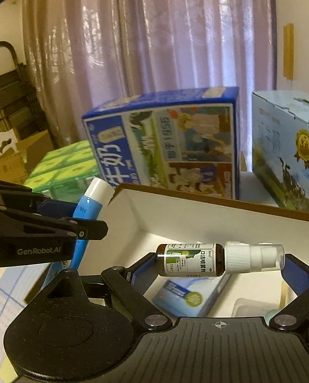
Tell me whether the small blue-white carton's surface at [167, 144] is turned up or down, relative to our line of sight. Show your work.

Normal (right, down, forward): [-0.35, 0.62, -0.70]
Result: Down

